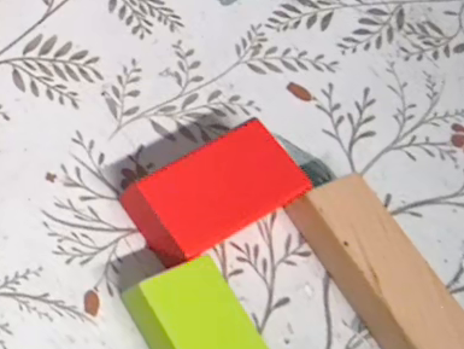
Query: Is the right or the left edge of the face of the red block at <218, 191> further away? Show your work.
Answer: Normal (right, down, forward): x=0.49, y=-0.37, z=-0.79
Result: right
